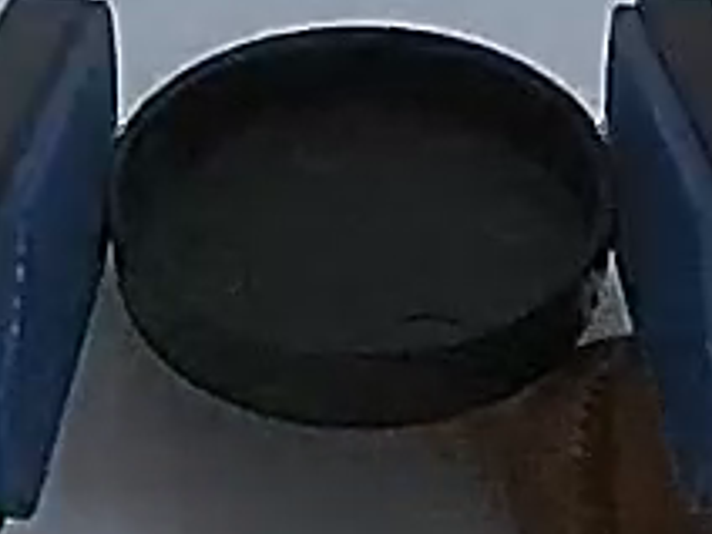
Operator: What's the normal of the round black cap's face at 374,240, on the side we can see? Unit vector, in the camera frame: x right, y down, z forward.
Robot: x=-0.02, y=-0.51, z=-0.86
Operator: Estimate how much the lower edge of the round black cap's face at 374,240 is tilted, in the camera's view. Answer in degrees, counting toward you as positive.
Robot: 31
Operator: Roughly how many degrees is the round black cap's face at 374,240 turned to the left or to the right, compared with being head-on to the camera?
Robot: left by 1°
